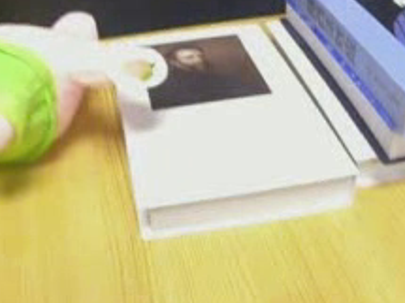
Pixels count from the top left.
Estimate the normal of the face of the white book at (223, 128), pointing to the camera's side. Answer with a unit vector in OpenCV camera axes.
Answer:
[-0.03, -0.78, -0.63]
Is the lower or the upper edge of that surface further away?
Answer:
upper
